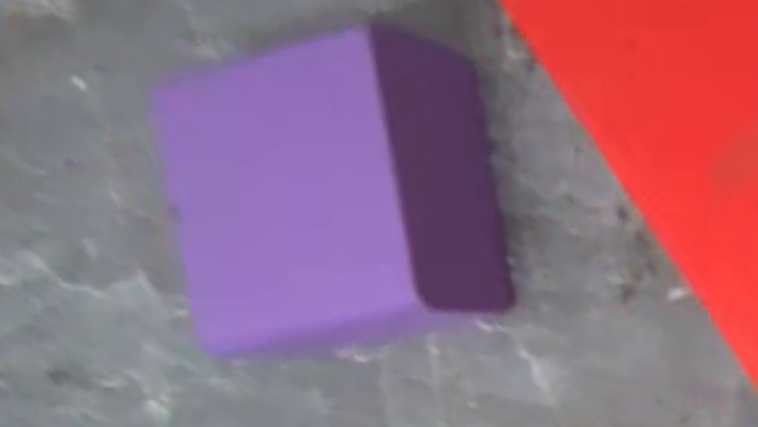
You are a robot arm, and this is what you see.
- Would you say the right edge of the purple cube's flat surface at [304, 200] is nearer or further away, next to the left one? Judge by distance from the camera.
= nearer
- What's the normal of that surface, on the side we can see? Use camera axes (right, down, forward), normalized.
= [-0.68, -0.08, -0.73]
